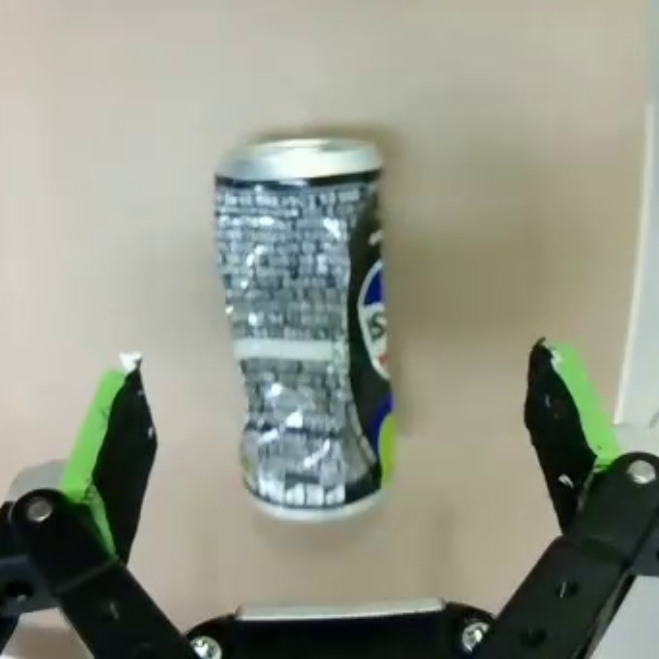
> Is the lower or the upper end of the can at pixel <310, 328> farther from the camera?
the lower end
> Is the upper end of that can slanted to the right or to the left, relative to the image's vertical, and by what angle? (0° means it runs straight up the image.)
5 degrees to the left
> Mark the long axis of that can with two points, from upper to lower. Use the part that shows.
<293, 139> and <327, 518>
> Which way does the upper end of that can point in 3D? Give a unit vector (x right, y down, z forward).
x=-0.08, y=-0.95, z=-0.31
